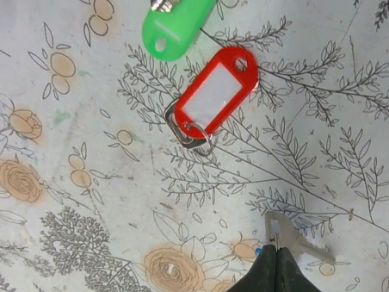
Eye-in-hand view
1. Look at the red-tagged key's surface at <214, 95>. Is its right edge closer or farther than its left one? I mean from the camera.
closer
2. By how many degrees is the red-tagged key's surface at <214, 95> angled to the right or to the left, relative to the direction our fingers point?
to the left by 10 degrees
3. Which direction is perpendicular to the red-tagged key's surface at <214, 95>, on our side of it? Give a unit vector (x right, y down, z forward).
[-0.38, 0.24, -0.89]
